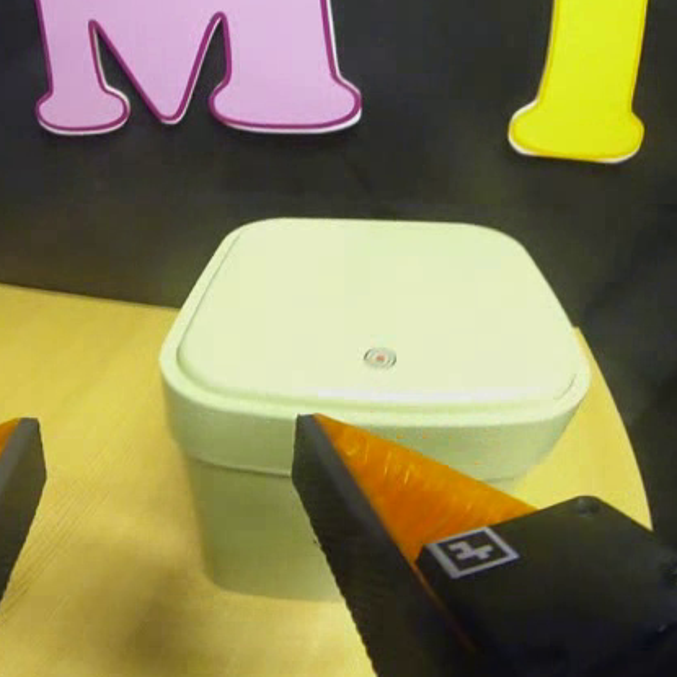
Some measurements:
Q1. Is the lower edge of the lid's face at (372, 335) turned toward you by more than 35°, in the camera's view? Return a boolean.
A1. true

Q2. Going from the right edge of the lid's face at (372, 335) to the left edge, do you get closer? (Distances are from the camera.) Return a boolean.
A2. true

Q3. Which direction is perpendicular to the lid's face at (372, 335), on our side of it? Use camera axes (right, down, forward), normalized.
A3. (0.07, -0.78, -0.62)

